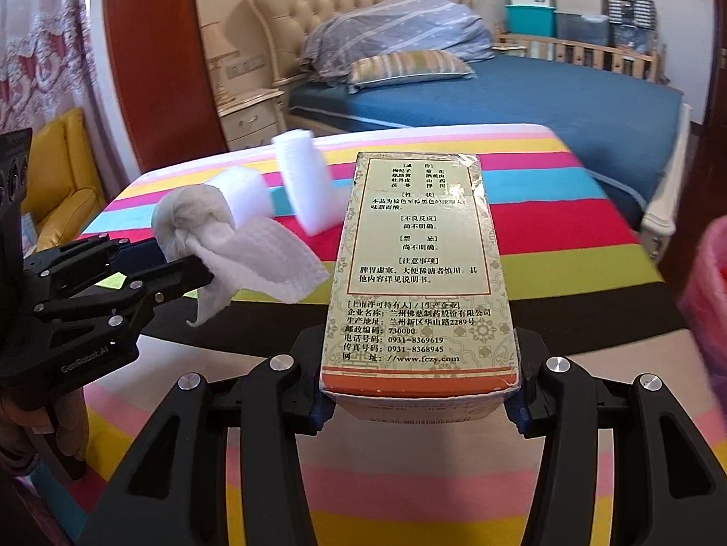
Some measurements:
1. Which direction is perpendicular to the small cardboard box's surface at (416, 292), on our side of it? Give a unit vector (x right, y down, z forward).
[-0.13, -0.55, -0.83]
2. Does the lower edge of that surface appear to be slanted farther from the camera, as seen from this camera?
nope
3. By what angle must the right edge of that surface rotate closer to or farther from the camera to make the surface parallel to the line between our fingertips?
0 degrees
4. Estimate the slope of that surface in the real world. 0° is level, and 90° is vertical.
13 degrees
